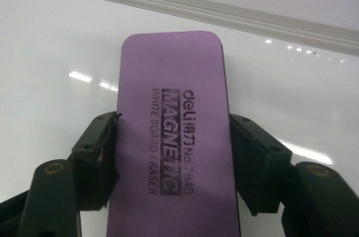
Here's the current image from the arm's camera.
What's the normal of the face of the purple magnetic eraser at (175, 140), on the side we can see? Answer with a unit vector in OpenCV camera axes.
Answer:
x=0.04, y=-0.25, z=-0.97
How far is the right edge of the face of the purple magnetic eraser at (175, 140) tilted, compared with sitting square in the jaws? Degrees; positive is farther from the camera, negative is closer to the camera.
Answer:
-6
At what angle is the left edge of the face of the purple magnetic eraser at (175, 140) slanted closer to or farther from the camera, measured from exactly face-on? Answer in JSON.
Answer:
{"direction": "closer", "degrees": 1}
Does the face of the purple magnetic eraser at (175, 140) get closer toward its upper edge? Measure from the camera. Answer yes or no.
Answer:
no
